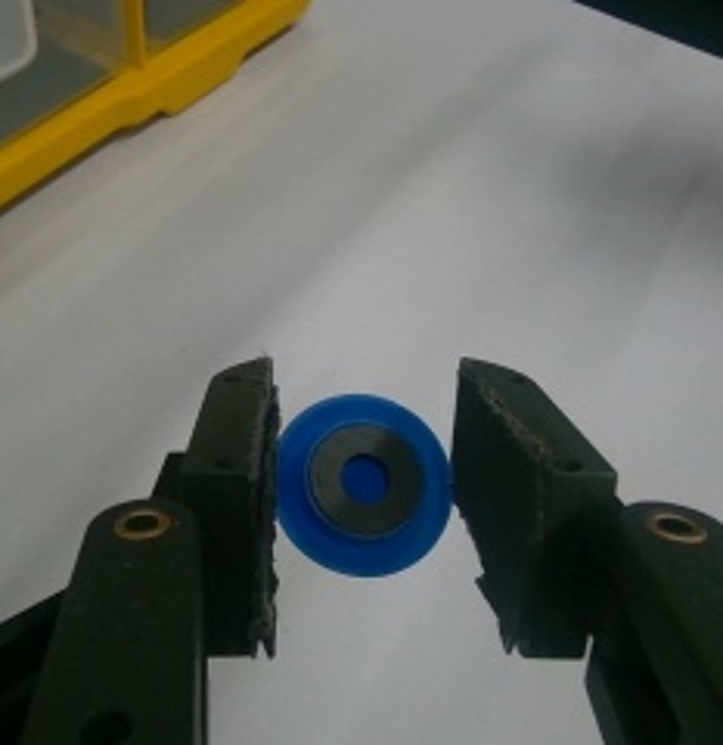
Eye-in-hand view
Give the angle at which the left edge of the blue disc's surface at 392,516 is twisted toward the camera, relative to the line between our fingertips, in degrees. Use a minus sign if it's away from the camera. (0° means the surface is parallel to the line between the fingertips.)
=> 4
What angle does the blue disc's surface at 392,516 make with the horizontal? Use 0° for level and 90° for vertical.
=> 18°.
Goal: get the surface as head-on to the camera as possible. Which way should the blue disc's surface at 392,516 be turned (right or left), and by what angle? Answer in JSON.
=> {"turn": "left", "degrees": 11}
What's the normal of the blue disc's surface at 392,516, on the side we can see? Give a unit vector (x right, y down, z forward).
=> x=0.14, y=-0.30, z=-0.94
